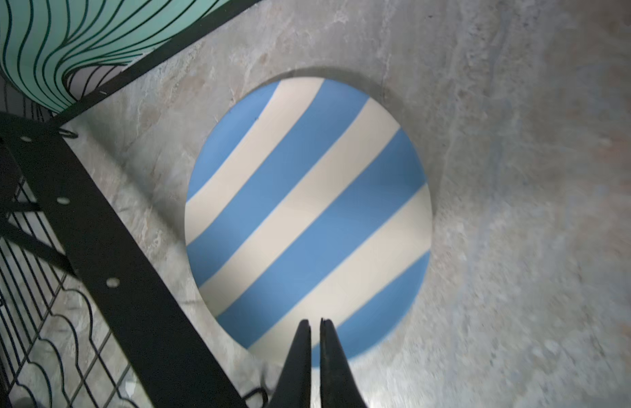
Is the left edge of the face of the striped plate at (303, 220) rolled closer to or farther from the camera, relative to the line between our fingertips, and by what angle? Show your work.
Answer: Normal (right, down, forward): [-0.33, -0.05, -0.94]
Line between the fingertips: [1.00, 0.00, 0.02]
Result: 20° farther
